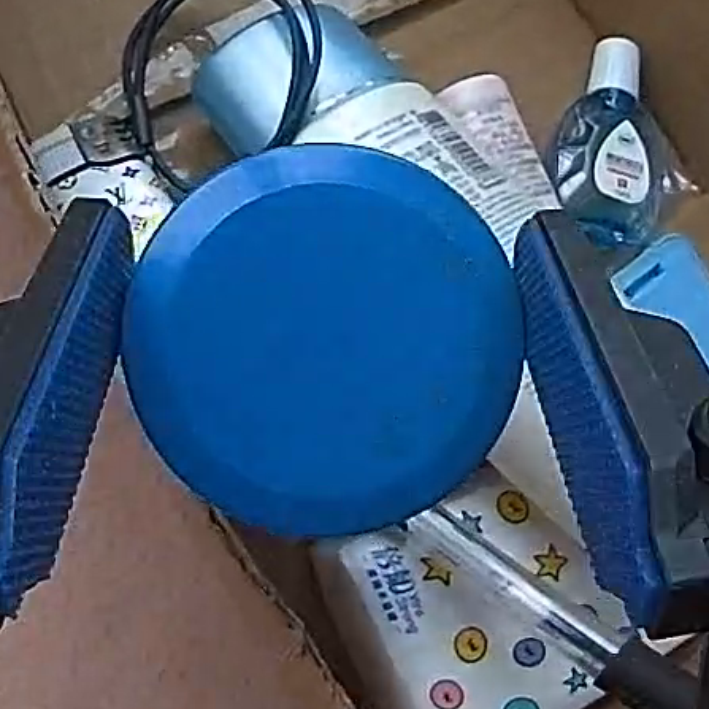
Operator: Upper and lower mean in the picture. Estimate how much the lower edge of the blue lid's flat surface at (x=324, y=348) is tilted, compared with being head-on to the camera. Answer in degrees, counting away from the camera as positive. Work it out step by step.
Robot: Normal (right, down, forward): (0.13, 0.07, -0.99)
Result: 4
